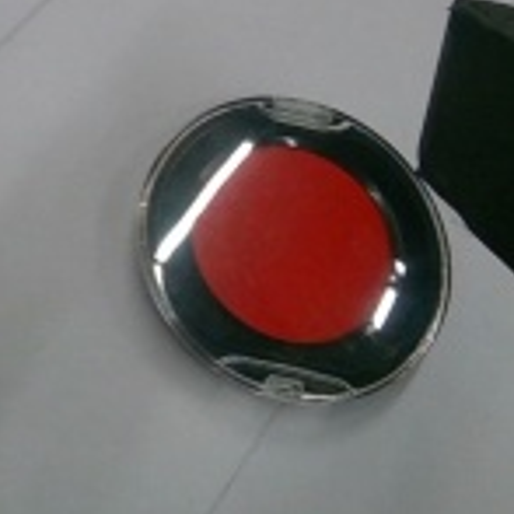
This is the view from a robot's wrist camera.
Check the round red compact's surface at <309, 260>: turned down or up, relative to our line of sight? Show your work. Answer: Normal (right, down, forward): x=0.26, y=-0.28, z=-0.92
Result: Up
